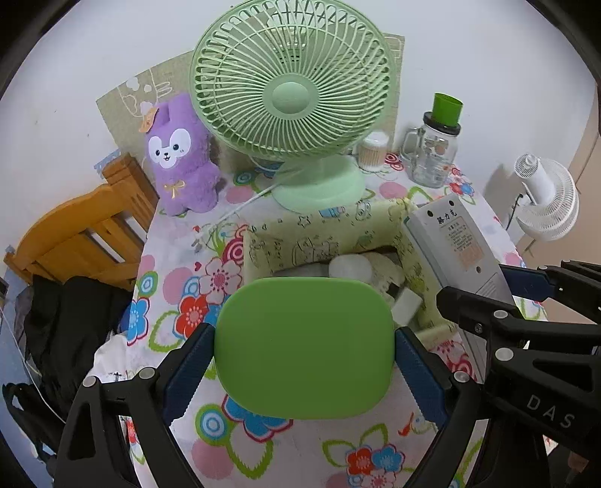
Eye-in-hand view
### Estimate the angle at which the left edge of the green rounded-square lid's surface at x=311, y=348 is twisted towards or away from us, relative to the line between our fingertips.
2° away.

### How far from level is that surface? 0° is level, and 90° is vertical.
14°.

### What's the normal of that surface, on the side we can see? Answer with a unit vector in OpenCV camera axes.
[-0.02, -0.38, -0.92]

